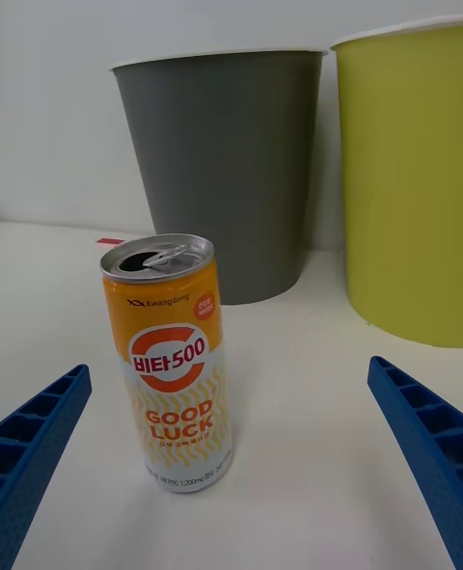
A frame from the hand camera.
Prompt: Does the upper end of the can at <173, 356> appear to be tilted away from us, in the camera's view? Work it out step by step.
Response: Ends: upper <152, 236>; lower <197, 490>
Axis, lower to upper (right, down, forward): x=-0.09, y=-0.90, z=-0.43
Result: nope

